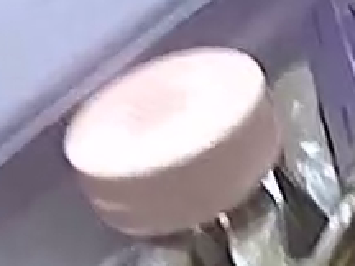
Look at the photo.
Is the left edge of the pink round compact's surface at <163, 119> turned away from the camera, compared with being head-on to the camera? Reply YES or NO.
YES
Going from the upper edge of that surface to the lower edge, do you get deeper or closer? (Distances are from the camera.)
closer
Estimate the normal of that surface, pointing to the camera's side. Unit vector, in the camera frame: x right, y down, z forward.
[-0.33, -0.77, -0.55]
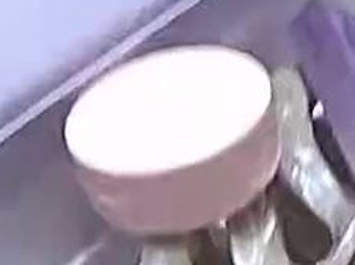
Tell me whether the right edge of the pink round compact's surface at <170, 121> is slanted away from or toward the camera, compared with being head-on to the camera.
toward
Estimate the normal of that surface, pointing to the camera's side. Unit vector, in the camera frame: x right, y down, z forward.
[-0.20, -0.77, -0.60]
